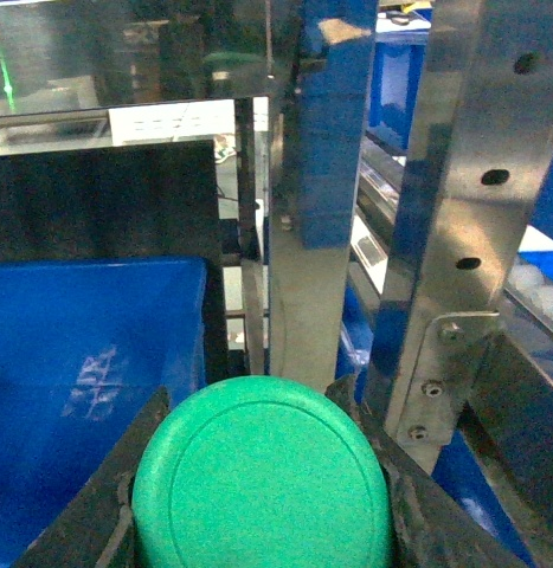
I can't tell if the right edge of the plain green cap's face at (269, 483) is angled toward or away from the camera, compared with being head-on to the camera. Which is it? away from the camera
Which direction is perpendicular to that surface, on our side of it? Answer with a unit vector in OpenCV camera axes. x=0.19, y=-0.39, z=-0.90
